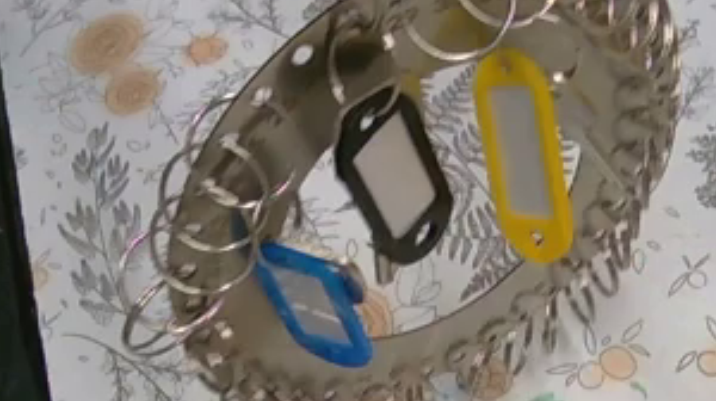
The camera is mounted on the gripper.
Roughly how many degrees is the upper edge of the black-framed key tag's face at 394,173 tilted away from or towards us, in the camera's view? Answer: 17° towards
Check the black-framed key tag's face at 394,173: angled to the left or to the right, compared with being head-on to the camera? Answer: right
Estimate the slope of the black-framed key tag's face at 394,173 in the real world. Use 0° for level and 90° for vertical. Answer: 66°
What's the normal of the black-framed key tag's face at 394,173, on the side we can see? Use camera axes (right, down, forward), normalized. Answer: [0.35, 0.30, -0.89]
